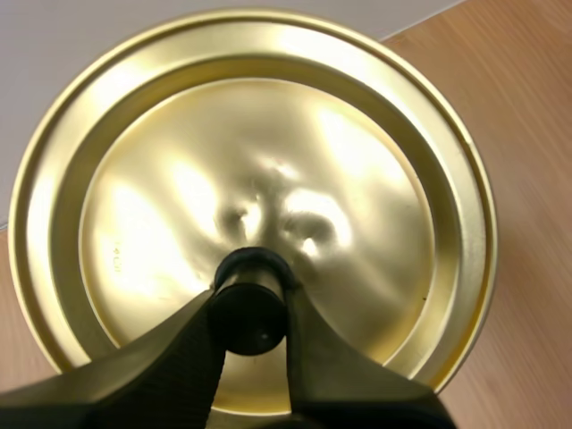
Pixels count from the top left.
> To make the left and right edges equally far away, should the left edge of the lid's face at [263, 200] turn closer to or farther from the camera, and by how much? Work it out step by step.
Normal (right, down, forward): [-0.01, 0.07, -1.00]
Result: Turn it closer to the camera by 4°.
